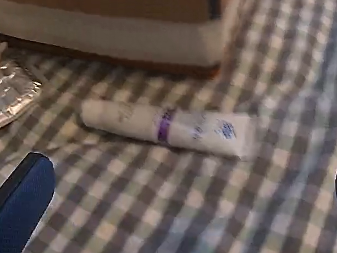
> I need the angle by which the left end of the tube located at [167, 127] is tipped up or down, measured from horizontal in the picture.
up by 9 degrees
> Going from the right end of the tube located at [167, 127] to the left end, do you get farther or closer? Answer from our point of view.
farther
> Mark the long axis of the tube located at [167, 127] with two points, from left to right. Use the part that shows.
[81, 111] and [253, 140]
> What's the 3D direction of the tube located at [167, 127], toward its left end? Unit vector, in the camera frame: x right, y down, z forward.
x=-0.96, y=-0.16, z=0.25
